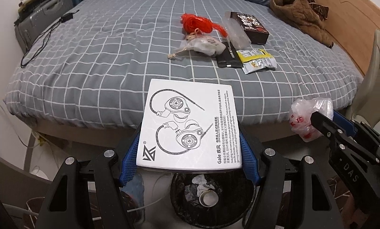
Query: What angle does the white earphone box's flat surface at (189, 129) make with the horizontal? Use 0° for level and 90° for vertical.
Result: 6°
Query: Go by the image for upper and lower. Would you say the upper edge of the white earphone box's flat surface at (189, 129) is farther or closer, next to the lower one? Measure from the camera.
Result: Farther
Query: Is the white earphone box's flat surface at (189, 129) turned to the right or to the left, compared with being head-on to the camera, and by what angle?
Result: 6° to the right
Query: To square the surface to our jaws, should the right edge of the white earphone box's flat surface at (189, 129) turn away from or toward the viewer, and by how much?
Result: Turn it 5° toward the viewer
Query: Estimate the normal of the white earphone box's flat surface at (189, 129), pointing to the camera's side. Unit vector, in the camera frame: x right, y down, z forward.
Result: x=0.11, y=-0.43, z=-0.90
